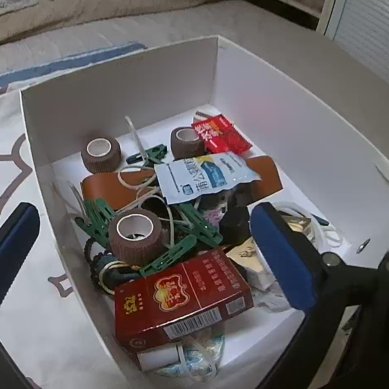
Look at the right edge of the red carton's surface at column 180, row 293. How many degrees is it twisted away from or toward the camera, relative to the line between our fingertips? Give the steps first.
Normal (right, down, forward): [-0.30, -0.85, -0.44]
Line between the fingertips: [0.98, -0.02, 0.22]
Result: 21° toward the camera.

